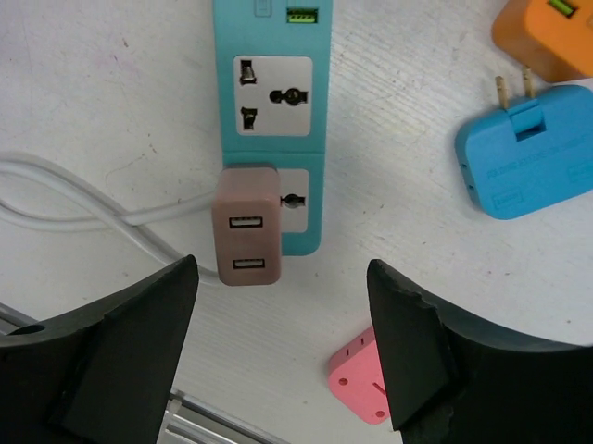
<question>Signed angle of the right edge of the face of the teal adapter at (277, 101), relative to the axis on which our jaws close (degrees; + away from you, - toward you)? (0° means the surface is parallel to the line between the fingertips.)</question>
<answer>1</answer>
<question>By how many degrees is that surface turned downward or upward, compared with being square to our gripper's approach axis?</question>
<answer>26 degrees up</answer>
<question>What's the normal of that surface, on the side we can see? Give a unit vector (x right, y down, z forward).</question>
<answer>x=0.01, y=0.40, z=-0.92</answer>
